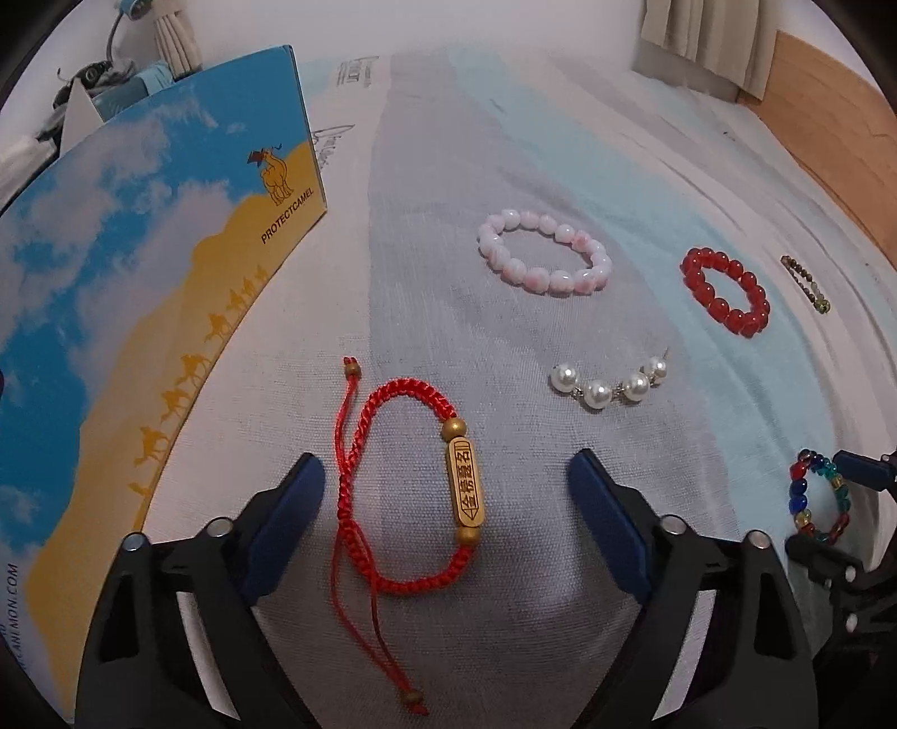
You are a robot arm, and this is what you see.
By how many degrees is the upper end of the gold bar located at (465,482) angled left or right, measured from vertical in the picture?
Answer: 8° left
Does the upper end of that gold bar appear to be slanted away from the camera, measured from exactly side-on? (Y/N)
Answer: Y
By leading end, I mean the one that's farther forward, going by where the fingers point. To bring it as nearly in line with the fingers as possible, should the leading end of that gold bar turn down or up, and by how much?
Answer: Turn it 43° down
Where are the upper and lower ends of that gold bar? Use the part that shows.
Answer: (458,437) and (471,527)
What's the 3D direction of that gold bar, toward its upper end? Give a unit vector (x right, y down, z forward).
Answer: x=-0.13, y=-0.84, z=0.53
